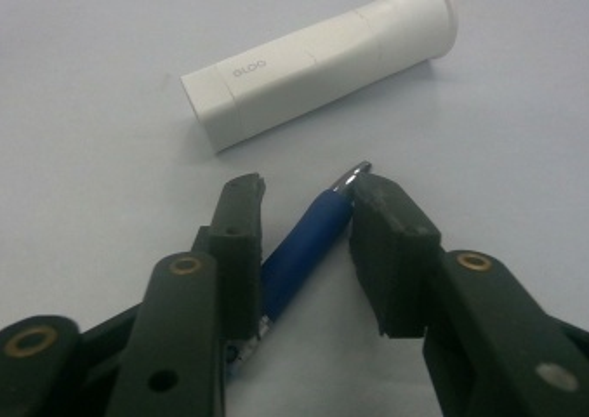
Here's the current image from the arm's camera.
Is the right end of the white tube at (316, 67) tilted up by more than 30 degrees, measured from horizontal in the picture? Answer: No
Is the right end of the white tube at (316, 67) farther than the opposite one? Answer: Yes
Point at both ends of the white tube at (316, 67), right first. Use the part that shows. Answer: (455, 13) and (195, 114)
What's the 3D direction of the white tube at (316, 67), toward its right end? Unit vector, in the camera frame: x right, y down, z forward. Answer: x=0.91, y=-0.40, z=0.15
